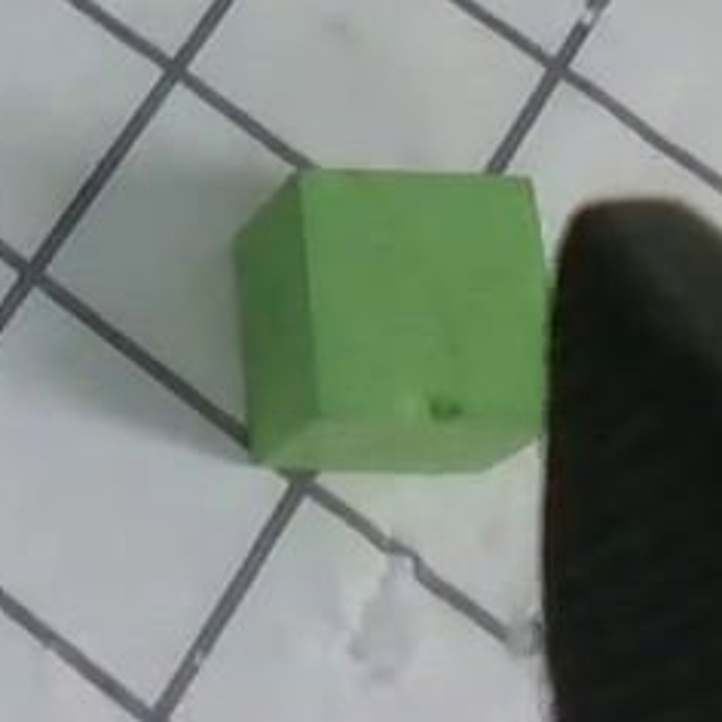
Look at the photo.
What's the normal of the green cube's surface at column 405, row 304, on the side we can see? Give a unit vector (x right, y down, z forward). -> (0.31, -0.24, -0.92)
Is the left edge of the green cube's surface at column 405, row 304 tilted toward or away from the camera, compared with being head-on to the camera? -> toward
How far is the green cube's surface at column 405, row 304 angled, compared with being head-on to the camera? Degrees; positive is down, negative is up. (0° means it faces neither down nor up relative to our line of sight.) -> -16
